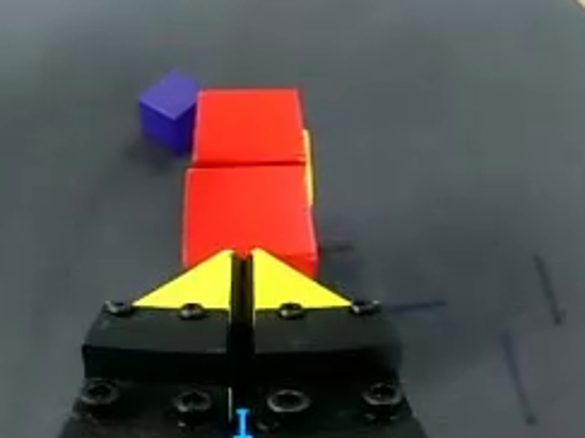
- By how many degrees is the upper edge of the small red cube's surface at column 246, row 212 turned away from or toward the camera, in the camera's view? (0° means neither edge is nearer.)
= Away by 37 deg
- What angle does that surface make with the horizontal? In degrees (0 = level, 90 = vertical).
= 1 deg
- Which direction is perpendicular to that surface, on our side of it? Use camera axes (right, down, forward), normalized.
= x=0.04, y=-0.59, z=-0.81
